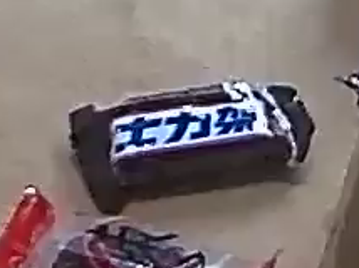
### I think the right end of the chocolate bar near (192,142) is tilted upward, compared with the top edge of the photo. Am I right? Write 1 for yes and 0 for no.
1

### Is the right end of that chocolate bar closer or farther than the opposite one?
Farther.

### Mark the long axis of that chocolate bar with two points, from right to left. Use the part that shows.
(312,121) and (71,159)

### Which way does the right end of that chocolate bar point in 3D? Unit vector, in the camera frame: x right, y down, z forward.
x=0.95, y=-0.14, z=0.26

